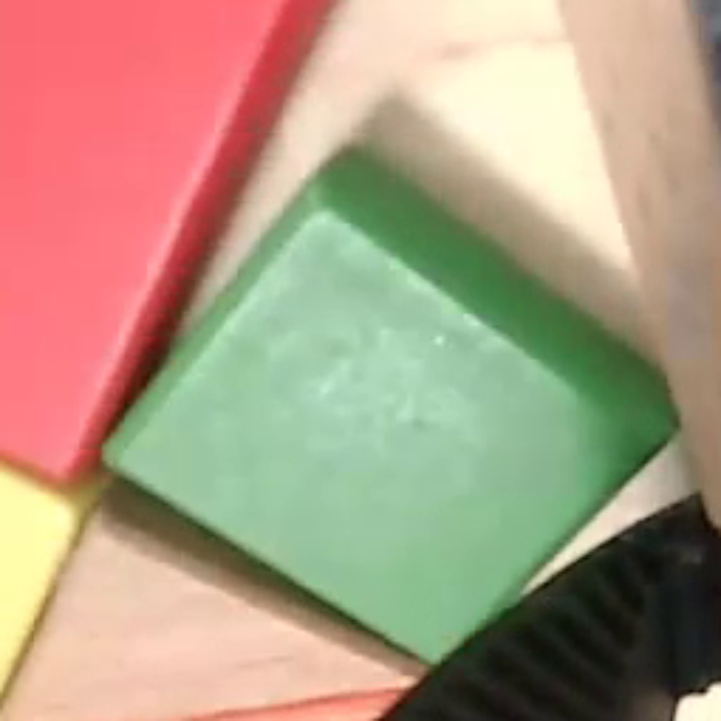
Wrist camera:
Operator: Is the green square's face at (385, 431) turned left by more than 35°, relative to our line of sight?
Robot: no
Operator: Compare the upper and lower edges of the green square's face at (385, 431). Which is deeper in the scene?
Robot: the lower edge
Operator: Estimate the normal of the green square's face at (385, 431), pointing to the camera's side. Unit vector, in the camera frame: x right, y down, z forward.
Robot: [-0.34, 0.49, -0.80]
